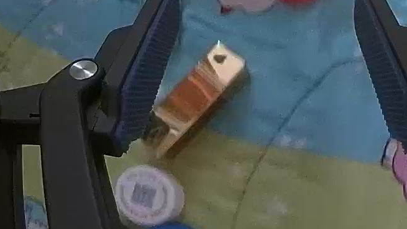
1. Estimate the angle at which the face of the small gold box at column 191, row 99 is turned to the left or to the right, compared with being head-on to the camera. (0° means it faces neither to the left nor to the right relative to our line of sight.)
left by 14 degrees
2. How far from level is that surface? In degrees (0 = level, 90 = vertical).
1 degree
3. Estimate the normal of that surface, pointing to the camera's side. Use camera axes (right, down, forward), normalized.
(-0.21, -0.16, -0.96)
